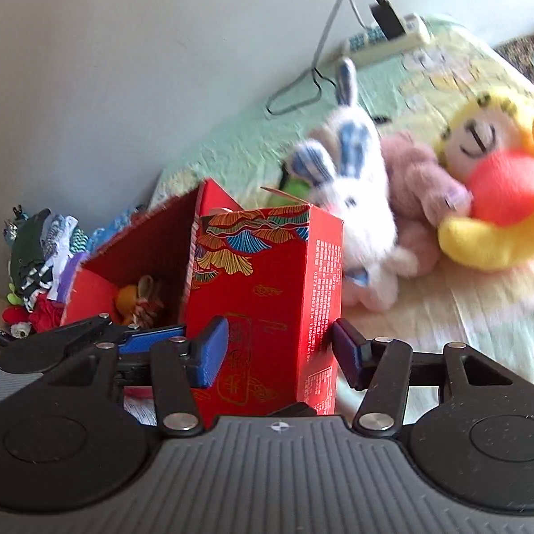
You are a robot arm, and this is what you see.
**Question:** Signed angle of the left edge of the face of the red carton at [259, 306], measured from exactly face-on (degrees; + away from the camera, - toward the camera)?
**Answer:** 34

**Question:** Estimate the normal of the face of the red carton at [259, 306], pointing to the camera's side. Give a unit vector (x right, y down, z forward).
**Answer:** (-0.55, -0.09, -0.83)

